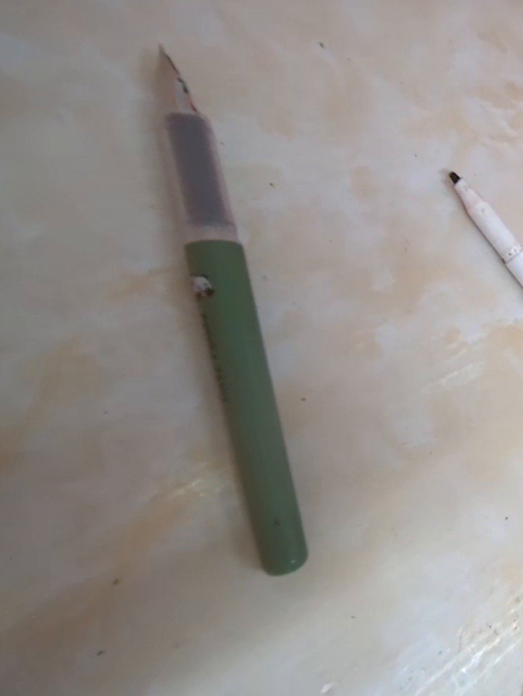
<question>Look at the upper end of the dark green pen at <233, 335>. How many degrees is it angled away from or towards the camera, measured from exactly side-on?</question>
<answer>away from the camera by 12 degrees</answer>
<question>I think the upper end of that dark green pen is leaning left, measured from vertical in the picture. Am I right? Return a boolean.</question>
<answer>true</answer>
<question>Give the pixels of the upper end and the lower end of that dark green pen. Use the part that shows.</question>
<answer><170, 49> and <287, 574></answer>
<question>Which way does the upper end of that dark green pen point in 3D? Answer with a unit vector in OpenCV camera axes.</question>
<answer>(-0.16, -0.97, 0.17)</answer>
